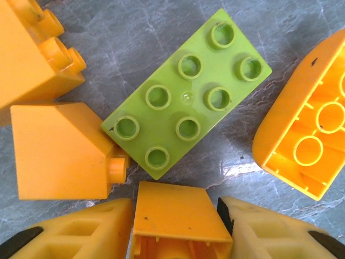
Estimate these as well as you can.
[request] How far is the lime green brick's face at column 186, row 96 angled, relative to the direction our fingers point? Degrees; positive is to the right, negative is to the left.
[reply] 6
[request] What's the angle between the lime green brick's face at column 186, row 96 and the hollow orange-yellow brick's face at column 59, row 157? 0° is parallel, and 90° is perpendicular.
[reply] 3°.
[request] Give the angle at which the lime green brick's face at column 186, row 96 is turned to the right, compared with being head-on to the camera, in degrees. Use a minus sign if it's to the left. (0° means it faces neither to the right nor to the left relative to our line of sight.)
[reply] 9
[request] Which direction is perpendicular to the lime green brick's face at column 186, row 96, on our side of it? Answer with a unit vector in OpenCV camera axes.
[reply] [0.09, 0.17, -0.98]
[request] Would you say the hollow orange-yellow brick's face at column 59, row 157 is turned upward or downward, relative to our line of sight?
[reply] Downward.
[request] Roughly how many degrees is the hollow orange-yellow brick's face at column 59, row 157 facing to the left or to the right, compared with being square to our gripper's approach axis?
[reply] To the right by 9°.
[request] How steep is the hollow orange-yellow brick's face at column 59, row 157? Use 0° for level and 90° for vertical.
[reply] 3°.
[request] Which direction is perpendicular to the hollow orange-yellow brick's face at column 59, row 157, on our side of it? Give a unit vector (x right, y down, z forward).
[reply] [0.14, 0.15, -0.98]
